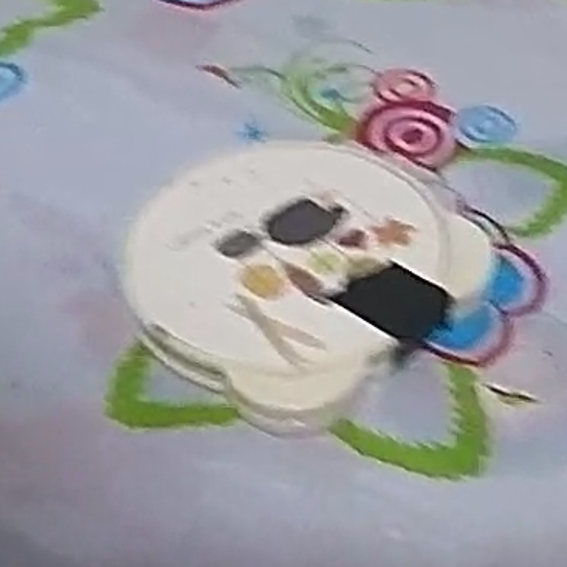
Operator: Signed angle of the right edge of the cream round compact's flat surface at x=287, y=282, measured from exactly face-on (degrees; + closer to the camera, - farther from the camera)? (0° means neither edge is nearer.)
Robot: 4
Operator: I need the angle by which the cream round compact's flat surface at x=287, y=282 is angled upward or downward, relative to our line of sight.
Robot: 45 degrees upward
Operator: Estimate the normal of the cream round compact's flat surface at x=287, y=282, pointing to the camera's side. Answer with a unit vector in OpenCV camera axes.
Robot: (-0.05, -0.71, -0.71)
